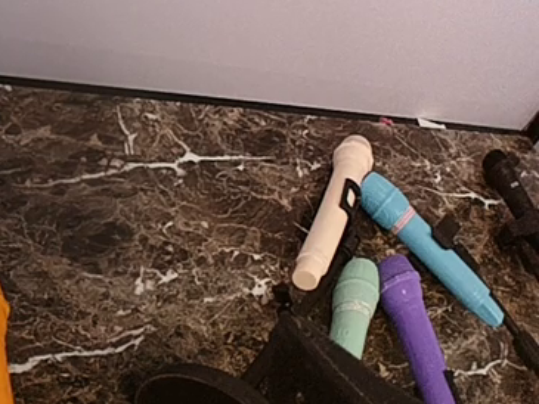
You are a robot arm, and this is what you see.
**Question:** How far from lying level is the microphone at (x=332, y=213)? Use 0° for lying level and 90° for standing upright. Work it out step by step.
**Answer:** Ends: upper (x=359, y=136); lower (x=301, y=289)
Axis, lower to upper (right, down, forward): (0.33, -0.60, 0.73)
Up: (0.43, -0.58, -0.69)
Result: 1°.

